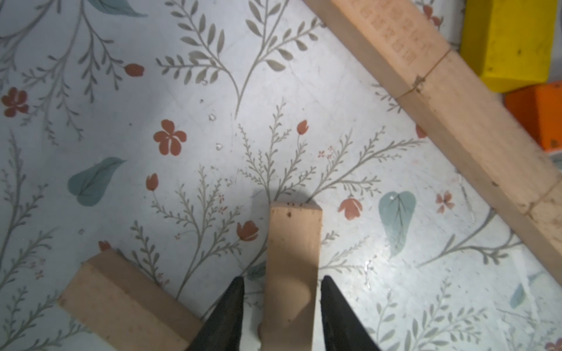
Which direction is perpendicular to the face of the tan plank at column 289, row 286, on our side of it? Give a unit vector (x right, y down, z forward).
(-0.02, 0.06, -1.00)
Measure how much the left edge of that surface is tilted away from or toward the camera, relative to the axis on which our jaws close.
Away by 1°.
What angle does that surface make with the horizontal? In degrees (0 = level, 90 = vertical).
1°.
